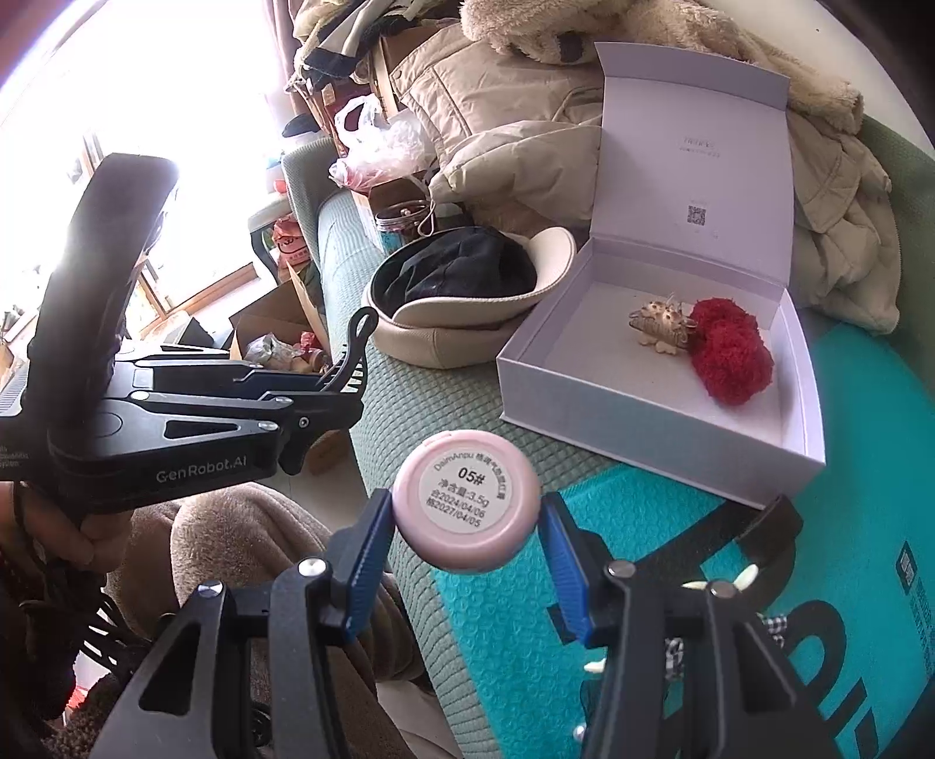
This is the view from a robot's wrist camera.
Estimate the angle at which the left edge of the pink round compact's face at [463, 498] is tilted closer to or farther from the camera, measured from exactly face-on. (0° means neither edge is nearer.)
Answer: 6 degrees farther from the camera
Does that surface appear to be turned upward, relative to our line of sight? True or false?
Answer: true
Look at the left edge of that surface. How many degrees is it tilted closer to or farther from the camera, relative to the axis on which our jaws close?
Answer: 5 degrees farther from the camera
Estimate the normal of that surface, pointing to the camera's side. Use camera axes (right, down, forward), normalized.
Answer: [-0.08, -0.61, -0.79]
